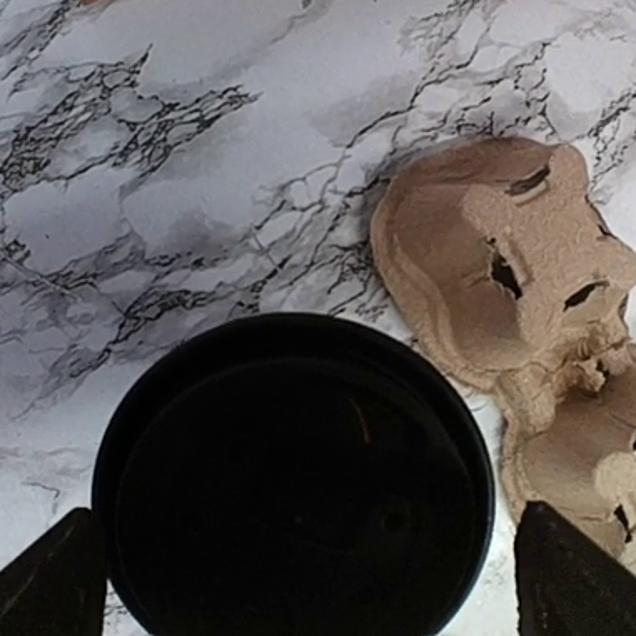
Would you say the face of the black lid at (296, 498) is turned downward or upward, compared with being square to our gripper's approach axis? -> up
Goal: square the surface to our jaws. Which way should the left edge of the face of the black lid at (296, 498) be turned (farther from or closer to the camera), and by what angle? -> turn it farther from the camera by 6°
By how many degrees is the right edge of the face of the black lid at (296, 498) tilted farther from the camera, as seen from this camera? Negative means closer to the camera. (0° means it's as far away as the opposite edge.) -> 4
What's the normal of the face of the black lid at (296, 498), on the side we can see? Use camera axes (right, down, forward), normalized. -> [0.11, -0.03, -0.99]
